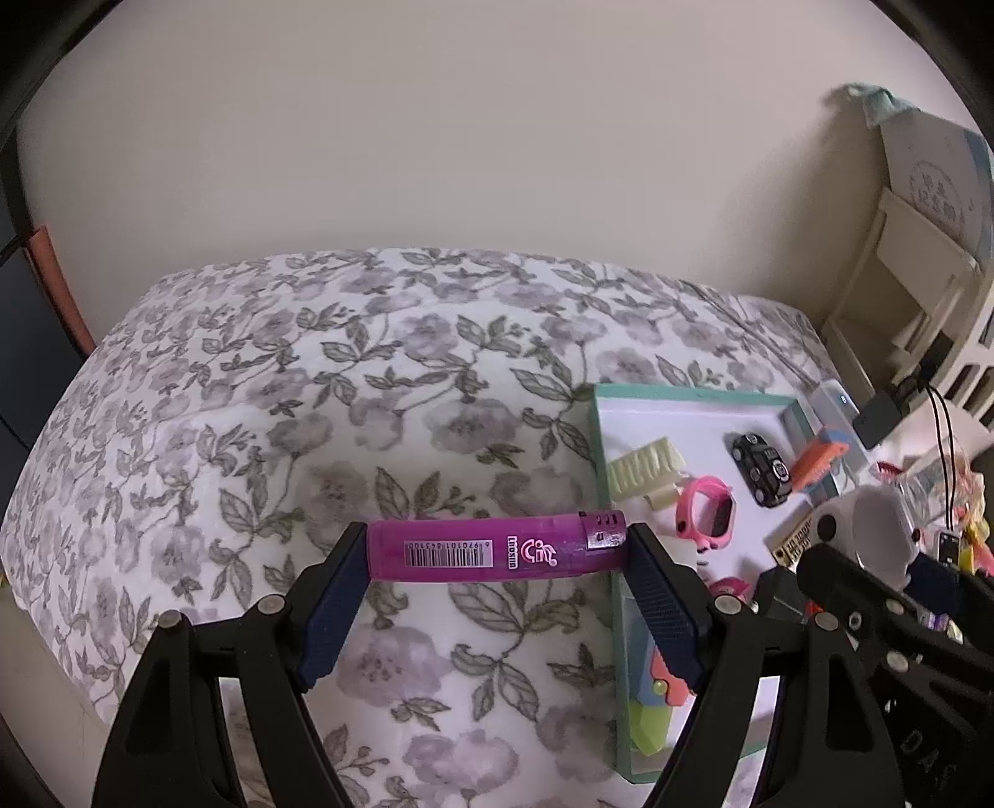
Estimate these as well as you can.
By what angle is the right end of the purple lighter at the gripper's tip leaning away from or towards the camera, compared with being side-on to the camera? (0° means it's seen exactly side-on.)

1 degree away from the camera.

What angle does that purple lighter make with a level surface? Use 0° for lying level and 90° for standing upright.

1 degree.

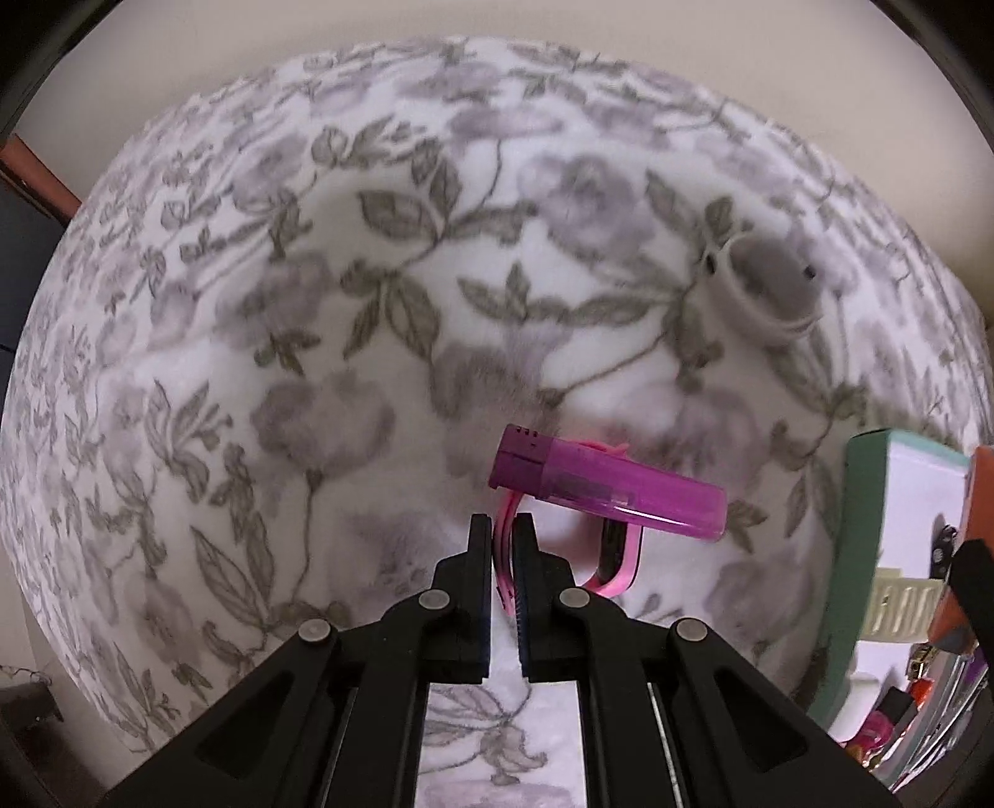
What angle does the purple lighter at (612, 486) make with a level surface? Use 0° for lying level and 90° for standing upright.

3 degrees.

